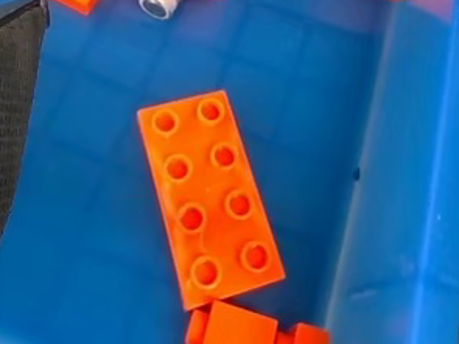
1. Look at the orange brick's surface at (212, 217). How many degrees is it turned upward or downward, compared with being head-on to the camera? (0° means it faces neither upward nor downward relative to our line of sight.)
13 degrees up.
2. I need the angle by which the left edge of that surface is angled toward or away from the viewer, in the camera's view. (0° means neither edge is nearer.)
2 degrees toward.
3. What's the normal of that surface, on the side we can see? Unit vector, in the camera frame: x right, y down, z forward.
(0.06, -0.29, -0.96)
